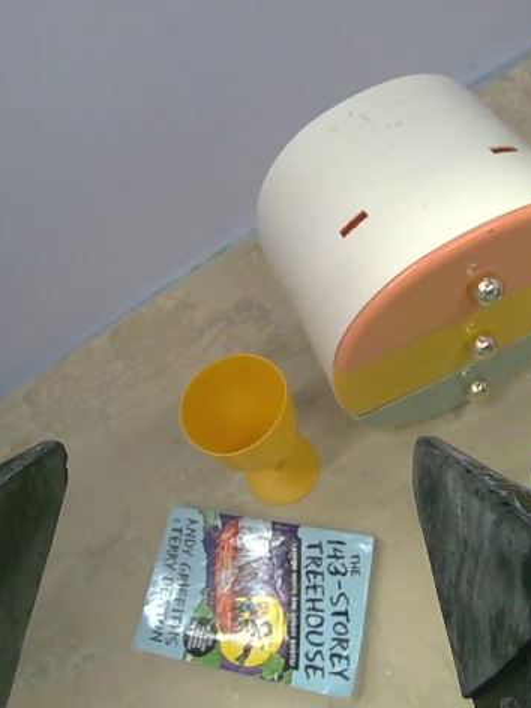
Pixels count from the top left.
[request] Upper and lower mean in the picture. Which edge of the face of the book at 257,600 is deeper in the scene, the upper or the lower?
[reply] The upper edge.
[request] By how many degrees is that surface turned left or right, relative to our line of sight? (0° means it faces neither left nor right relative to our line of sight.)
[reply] 15° left.
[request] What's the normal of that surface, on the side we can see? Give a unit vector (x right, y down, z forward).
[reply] x=-0.24, y=-0.51, z=-0.82
